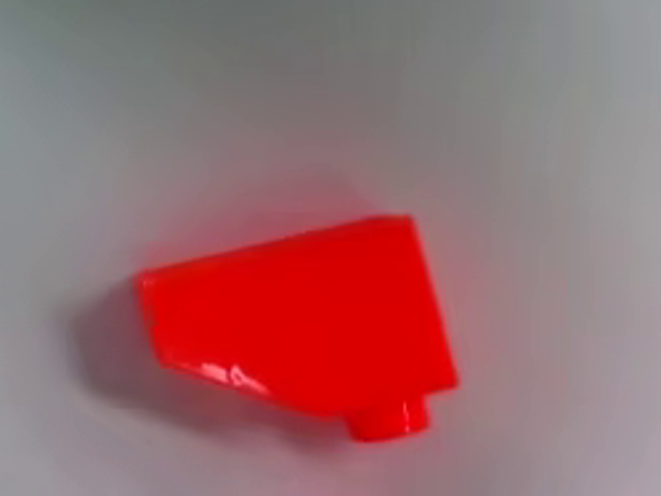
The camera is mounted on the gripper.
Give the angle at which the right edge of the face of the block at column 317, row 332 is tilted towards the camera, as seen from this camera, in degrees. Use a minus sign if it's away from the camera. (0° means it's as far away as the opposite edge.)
-7

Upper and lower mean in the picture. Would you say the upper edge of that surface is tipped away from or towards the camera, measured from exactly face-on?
Towards

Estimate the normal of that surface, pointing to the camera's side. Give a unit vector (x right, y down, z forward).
[0.13, 0.09, -0.99]

